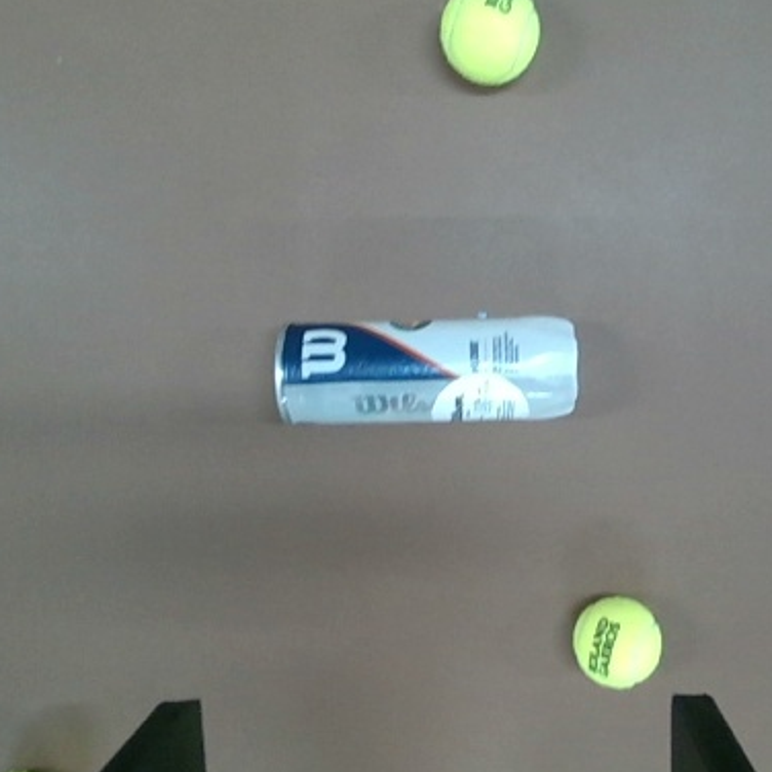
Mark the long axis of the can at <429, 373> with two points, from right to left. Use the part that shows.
<578, 370> and <276, 376>

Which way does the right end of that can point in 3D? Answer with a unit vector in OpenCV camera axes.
x=1.00, y=-0.02, z=-0.09

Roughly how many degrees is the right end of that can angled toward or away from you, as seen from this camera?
2° toward.

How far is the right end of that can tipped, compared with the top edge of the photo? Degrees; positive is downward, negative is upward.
-1

